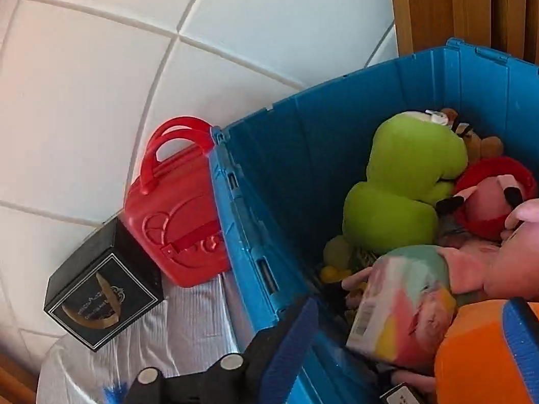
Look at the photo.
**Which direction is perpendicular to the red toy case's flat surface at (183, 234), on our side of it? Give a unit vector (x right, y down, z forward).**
[0.17, 0.52, -0.84]

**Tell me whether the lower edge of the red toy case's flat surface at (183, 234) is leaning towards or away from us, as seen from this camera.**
away from us

